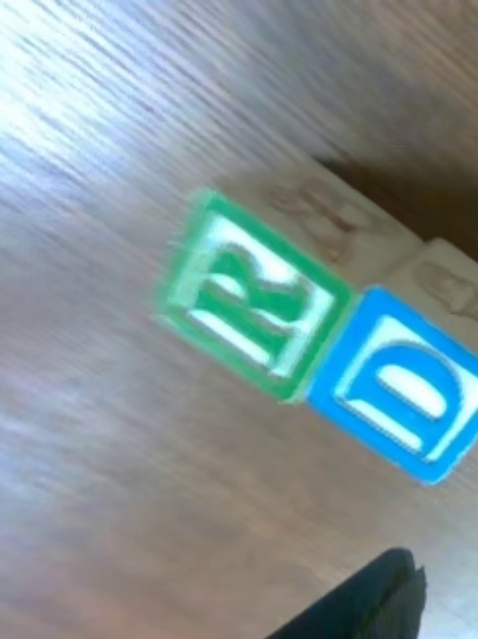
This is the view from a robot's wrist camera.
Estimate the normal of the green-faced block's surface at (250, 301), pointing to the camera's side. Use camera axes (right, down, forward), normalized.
x=-0.56, y=0.38, z=-0.74
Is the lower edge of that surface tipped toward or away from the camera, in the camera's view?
away
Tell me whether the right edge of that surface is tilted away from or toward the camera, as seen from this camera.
toward
